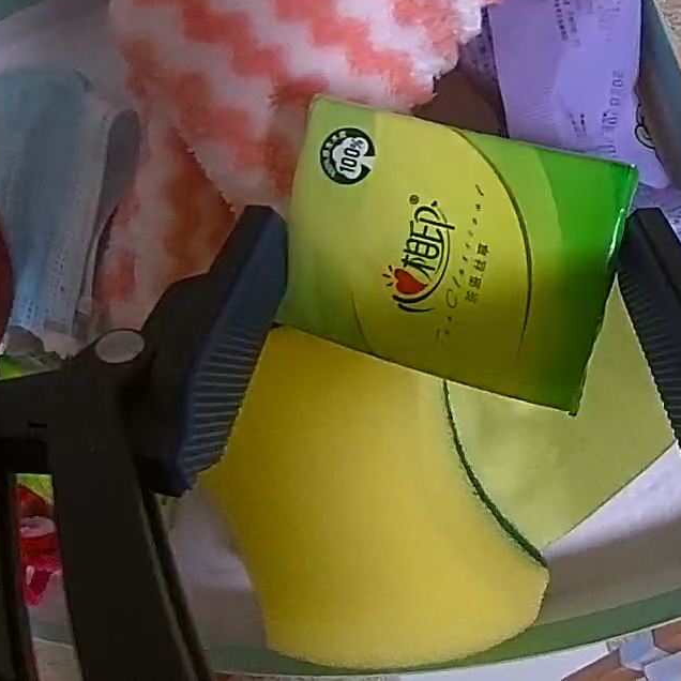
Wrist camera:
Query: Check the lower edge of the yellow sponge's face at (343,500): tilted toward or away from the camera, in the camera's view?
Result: away
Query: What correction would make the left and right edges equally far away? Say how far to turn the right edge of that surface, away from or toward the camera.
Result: turn it away from the camera by 12°
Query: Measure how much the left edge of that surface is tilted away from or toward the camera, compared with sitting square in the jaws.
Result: away by 3°
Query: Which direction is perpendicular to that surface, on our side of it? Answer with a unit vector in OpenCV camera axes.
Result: (-0.20, 0.18, -0.96)
